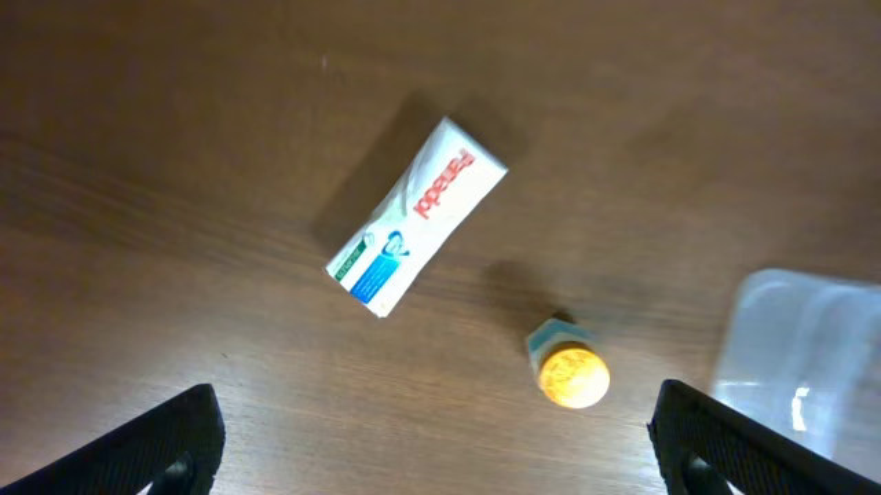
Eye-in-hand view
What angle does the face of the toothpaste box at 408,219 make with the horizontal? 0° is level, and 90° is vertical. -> 9°.
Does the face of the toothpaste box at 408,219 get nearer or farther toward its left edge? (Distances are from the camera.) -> Farther.
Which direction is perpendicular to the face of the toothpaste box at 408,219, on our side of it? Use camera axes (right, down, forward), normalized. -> x=-0.14, y=0.02, z=-0.99
